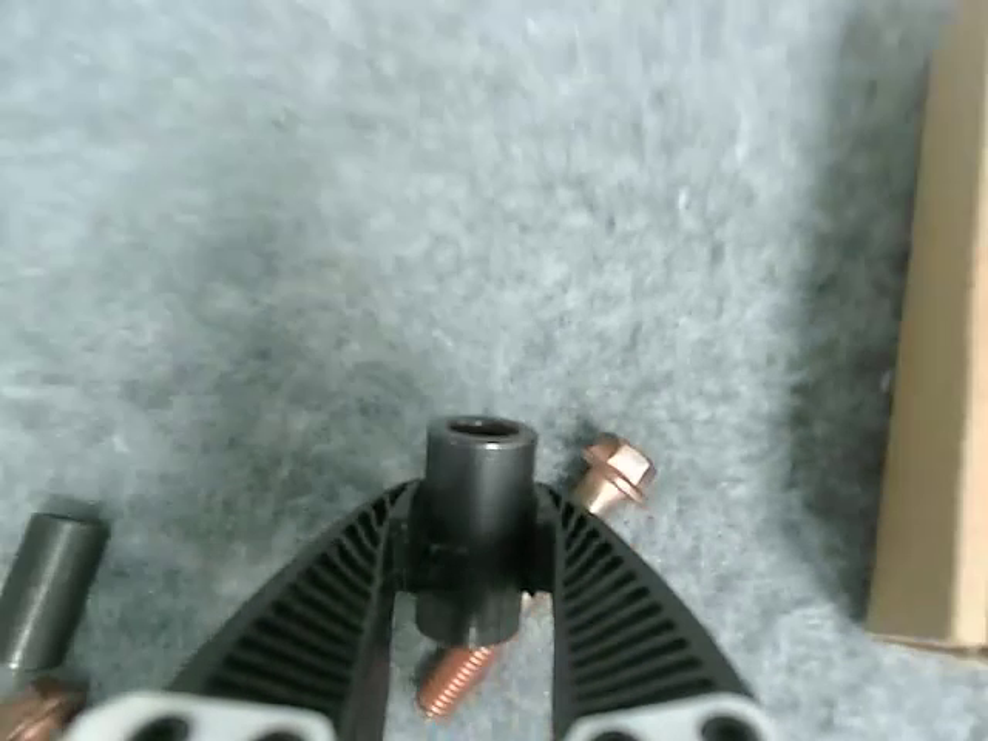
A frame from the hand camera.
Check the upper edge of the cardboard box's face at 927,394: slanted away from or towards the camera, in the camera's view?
Away from the camera.

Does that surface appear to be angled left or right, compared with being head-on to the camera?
Left.

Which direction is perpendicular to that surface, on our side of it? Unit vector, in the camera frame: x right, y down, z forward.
[-0.95, -0.20, 0.23]

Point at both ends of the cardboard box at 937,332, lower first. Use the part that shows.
913,644 and 956,1

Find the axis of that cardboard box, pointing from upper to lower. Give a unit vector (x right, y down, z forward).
[-0.26, 0.92, -0.30]

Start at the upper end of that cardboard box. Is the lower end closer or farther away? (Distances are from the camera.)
Closer.

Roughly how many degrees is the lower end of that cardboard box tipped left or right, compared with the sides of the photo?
Left by 4 degrees.

